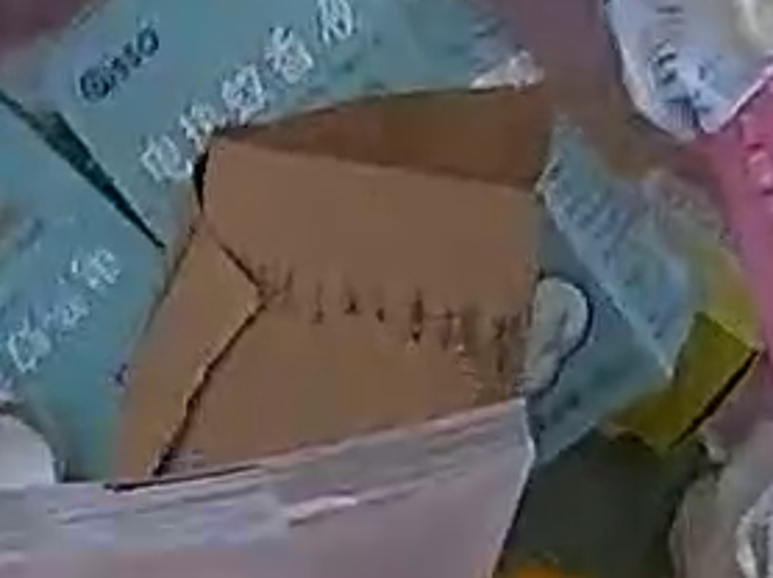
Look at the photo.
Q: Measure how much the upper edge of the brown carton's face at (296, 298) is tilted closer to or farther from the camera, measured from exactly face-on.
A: Farther from the camera by 10 degrees.
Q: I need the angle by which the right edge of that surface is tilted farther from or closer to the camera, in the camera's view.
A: 0 degrees.
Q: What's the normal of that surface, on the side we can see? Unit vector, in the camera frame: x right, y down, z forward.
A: (0.04, -0.18, -0.98)
